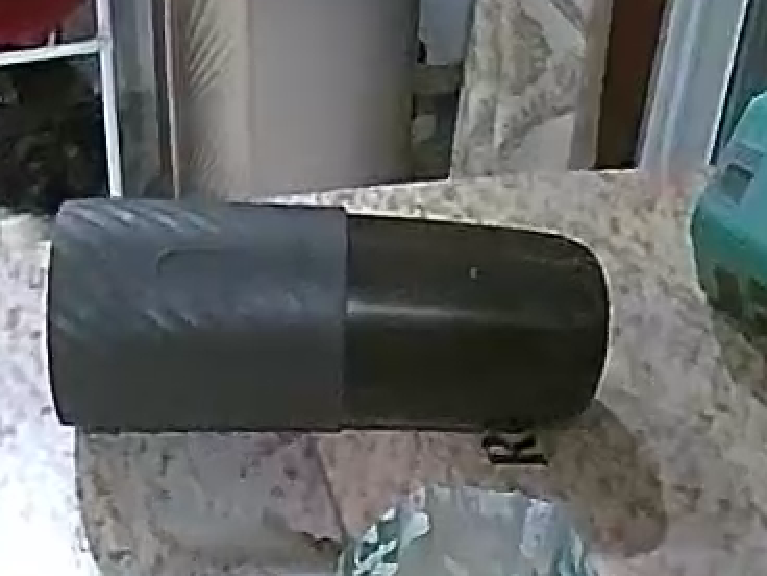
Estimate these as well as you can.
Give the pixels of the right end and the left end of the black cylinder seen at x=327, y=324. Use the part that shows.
x=607, y=340 and x=46, y=324
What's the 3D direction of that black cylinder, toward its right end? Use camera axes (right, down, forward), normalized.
(0.99, 0.05, 0.13)
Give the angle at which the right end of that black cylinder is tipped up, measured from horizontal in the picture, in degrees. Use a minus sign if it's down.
-2
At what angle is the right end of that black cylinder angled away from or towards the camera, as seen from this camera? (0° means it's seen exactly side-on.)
Away by 6 deg
